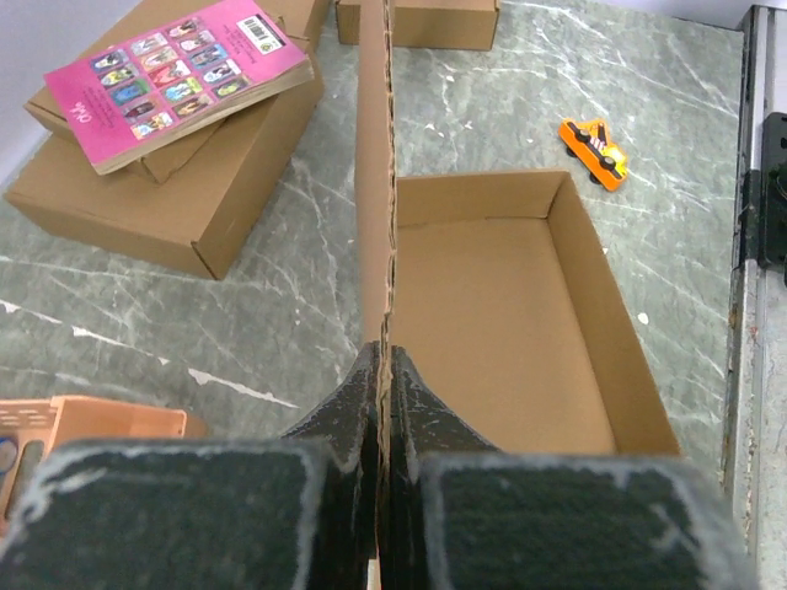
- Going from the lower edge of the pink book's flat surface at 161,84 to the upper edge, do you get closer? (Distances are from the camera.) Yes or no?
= no
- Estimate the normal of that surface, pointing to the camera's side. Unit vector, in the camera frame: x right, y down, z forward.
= [0.00, -0.44, -0.90]
